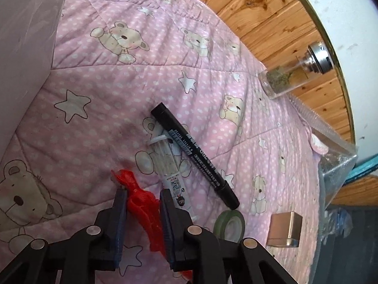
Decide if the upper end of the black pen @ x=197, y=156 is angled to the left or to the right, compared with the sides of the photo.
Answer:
To the left
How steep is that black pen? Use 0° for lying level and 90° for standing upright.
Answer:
1 degree
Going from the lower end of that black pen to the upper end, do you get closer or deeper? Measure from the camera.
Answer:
Closer
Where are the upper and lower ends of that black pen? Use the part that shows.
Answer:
x=156, y=106 and x=236, y=208
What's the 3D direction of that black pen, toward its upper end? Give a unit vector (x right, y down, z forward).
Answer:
x=-0.62, y=-0.75, z=-0.25
